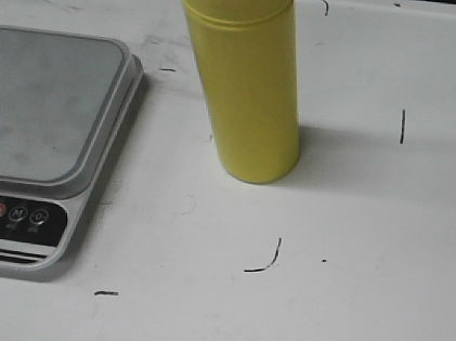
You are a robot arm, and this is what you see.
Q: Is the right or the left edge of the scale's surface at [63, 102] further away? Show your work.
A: Normal (right, down, forward): [-0.10, -0.59, -0.80]
Result: Left.
